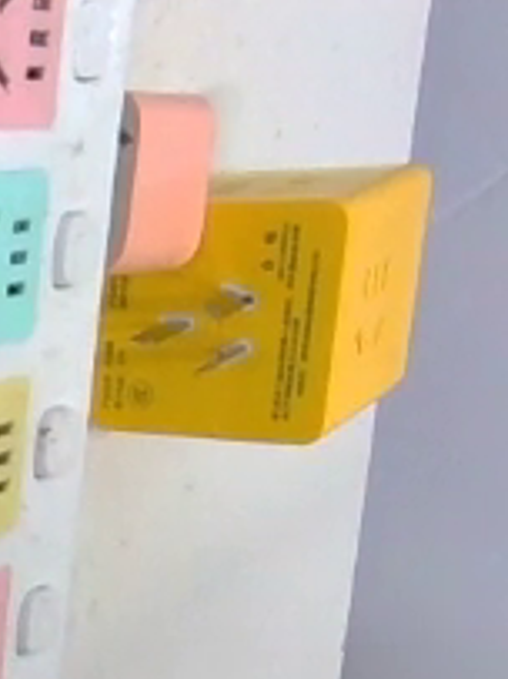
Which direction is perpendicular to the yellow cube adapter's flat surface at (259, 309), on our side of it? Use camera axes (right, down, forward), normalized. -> (-0.22, 0.21, -0.95)
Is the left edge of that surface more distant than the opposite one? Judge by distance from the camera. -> yes
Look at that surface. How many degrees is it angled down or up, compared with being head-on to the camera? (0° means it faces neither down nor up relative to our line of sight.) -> down by 12 deg
